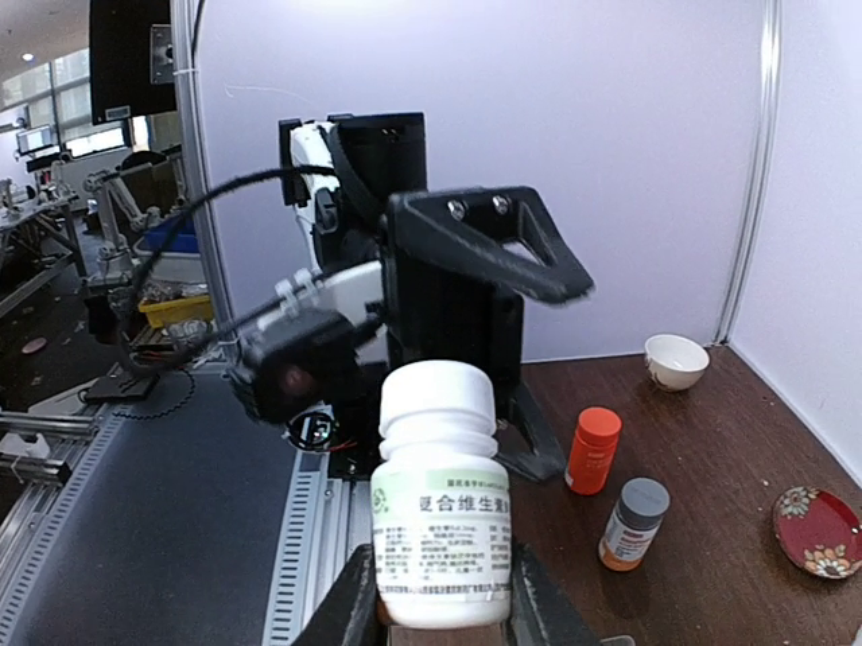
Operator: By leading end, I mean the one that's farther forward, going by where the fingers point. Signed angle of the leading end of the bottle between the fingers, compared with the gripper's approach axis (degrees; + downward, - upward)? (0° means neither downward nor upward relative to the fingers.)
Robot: -32
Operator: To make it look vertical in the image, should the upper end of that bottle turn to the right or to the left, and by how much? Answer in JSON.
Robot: {"turn": "right", "degrees": 2}
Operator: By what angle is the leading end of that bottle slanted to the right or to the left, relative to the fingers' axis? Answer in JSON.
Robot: {"direction": "left", "degrees": 2}
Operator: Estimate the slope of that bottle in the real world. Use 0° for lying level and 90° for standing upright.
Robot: 27 degrees
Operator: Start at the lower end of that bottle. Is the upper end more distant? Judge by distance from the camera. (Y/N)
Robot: Y
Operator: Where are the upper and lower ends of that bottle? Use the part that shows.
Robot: (437, 360) and (447, 628)
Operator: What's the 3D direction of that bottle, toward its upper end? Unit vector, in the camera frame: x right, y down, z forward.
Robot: [-0.03, -0.83, 0.56]
